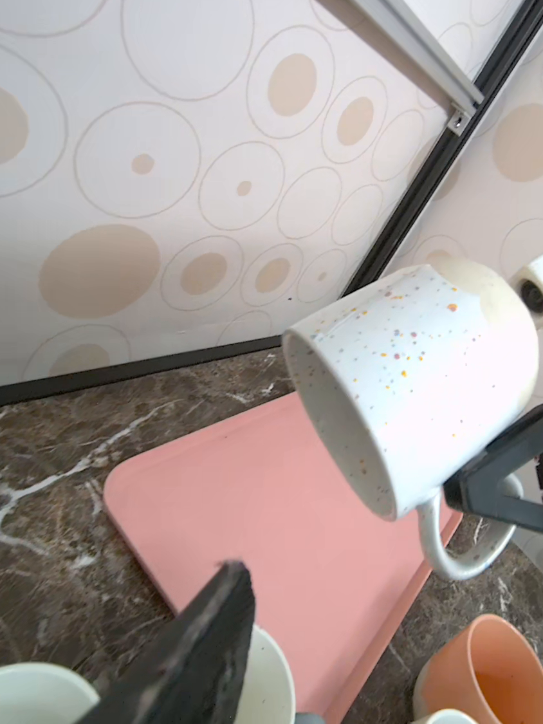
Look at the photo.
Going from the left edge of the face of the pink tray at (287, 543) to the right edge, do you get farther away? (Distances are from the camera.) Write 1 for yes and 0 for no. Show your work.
Normal (right, down, forward): (0.42, -0.70, -0.57)
Result: 1

